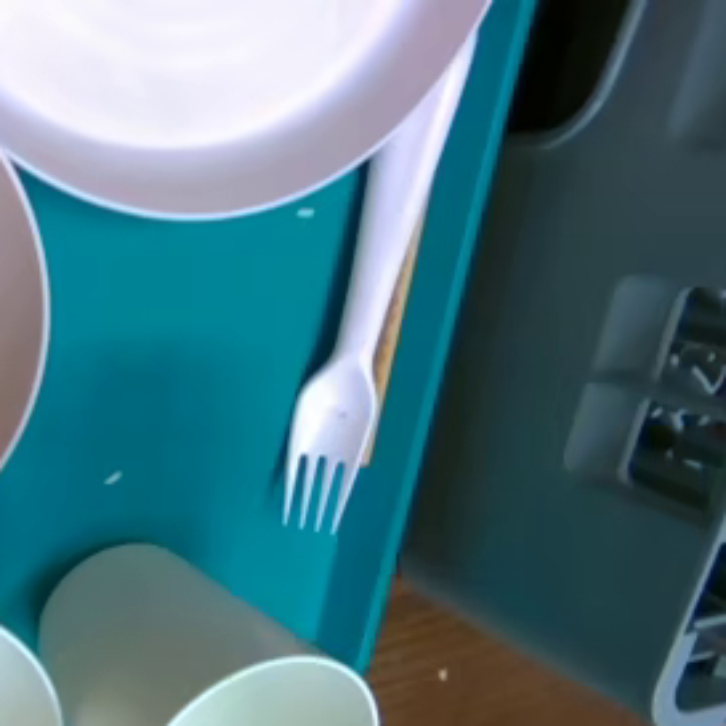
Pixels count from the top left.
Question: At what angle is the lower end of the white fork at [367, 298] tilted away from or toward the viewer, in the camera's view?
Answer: 7 degrees away

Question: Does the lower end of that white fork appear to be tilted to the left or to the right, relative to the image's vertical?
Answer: Left

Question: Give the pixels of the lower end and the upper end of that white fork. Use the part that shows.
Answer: [296, 526] and [448, 34]

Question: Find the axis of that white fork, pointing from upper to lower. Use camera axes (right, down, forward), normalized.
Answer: (-0.27, 0.95, 0.18)

